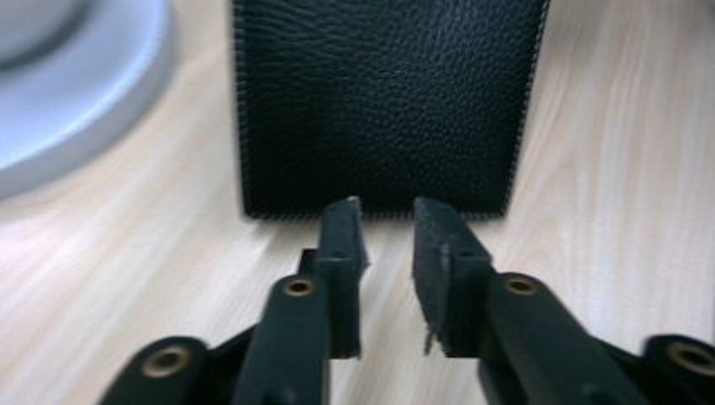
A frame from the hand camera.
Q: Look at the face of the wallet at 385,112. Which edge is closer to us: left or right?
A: the left edge
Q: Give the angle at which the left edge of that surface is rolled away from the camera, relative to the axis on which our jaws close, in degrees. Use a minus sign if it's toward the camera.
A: -6
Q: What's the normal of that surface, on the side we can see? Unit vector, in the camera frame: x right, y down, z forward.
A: [0.10, 0.28, -0.96]
